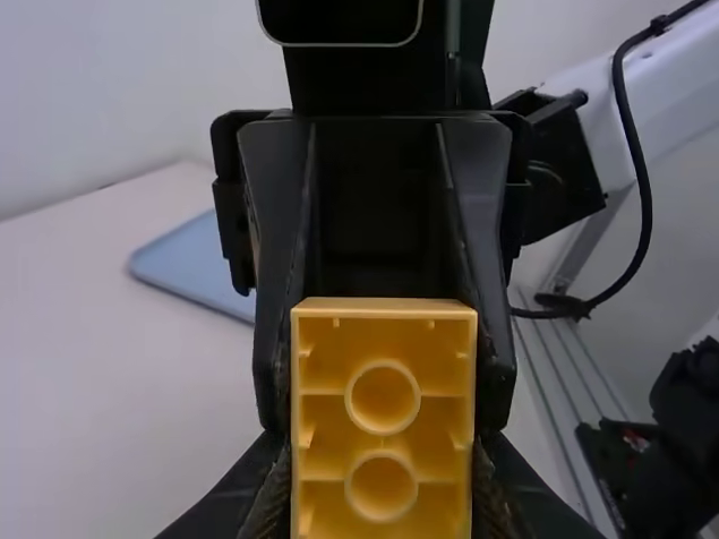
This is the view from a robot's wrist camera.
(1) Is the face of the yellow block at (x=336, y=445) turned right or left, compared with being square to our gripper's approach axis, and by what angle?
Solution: 0°
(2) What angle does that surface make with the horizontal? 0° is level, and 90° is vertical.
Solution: 68°
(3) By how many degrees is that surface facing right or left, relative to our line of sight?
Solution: 5° left
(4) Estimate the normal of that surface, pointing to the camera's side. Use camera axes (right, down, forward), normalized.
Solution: x=-0.04, y=0.02, z=-1.00
